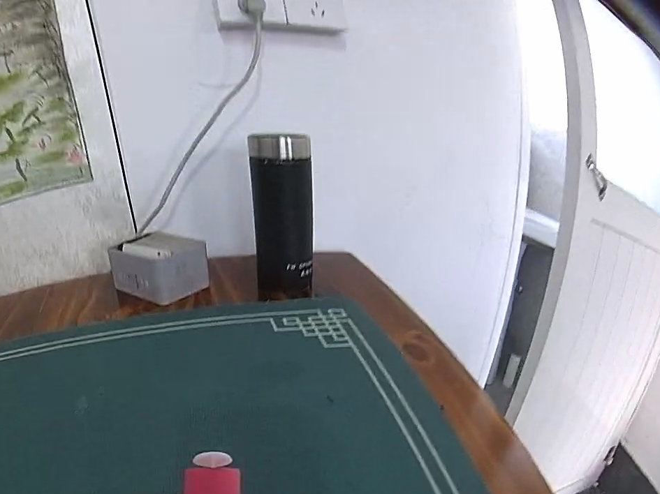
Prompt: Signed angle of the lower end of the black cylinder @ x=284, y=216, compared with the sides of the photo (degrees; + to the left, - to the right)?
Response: -2

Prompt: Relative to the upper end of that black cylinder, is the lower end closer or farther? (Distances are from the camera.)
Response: farther

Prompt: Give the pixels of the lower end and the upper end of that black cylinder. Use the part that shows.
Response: x=285, y=300 and x=279, y=134

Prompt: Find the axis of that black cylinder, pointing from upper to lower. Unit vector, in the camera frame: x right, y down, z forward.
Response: [-0.07, 0.95, 0.29]

